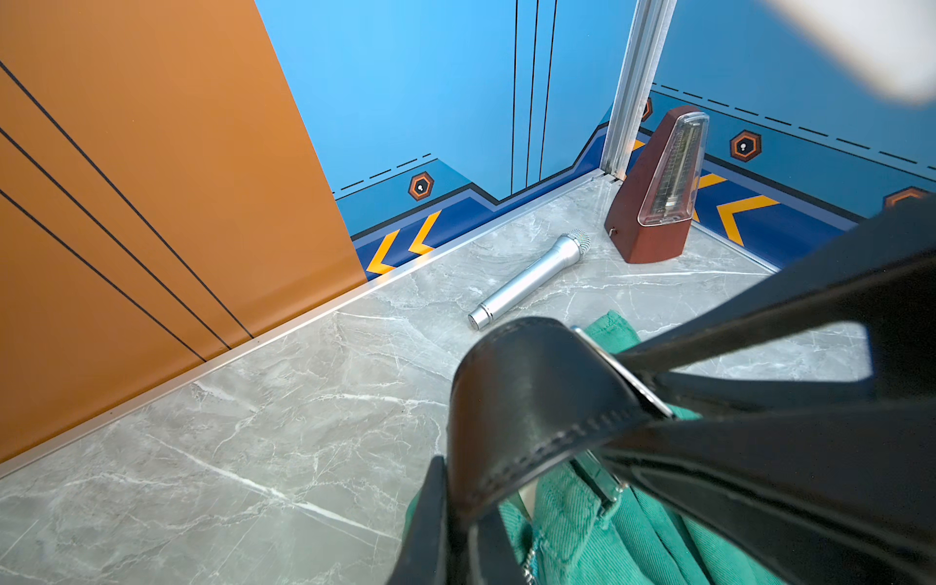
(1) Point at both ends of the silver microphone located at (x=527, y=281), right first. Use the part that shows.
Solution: (x=587, y=235) and (x=471, y=324)
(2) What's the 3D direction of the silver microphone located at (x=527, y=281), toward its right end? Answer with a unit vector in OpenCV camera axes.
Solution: [0.79, -0.53, 0.31]
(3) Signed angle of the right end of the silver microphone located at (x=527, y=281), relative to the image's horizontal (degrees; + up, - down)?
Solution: 37
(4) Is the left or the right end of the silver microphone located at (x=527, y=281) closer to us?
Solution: left
